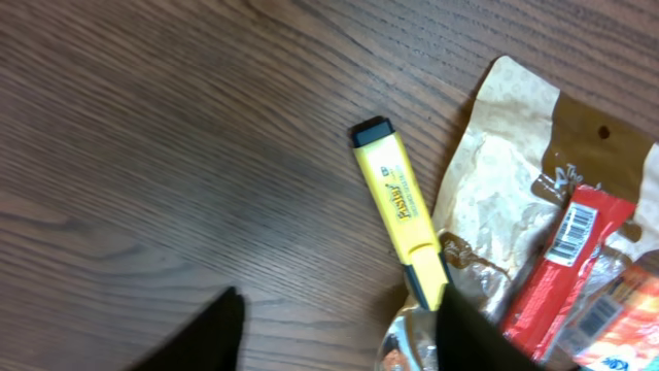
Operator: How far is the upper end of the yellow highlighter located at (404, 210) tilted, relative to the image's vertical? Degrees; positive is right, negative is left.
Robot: -21
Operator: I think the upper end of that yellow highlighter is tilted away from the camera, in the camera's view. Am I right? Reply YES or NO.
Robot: NO
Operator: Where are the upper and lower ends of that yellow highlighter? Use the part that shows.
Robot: (369, 120) and (441, 308)
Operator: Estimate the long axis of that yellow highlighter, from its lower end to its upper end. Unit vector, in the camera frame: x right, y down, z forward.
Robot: (-0.39, -0.89, -0.22)
